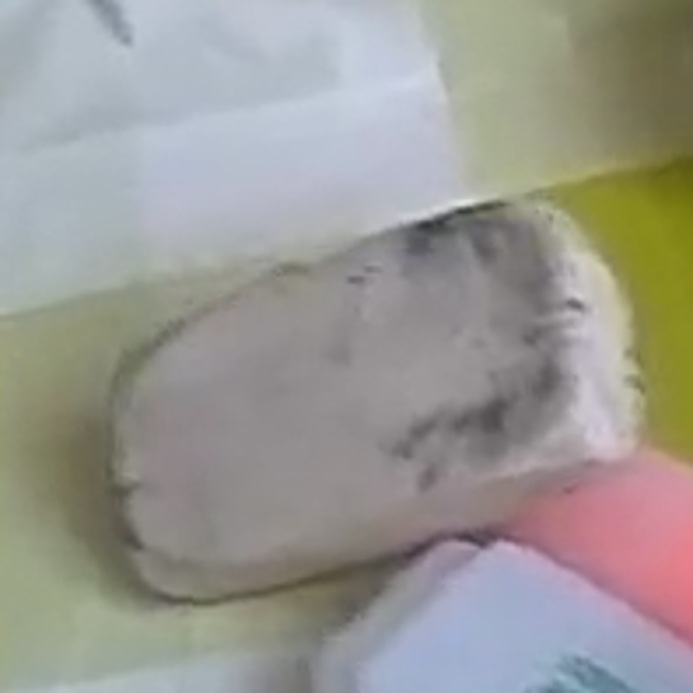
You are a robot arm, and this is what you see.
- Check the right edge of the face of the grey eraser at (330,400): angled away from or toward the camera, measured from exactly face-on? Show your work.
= Normal (right, down, forward): (-0.60, -0.21, -0.77)
Result: Toward
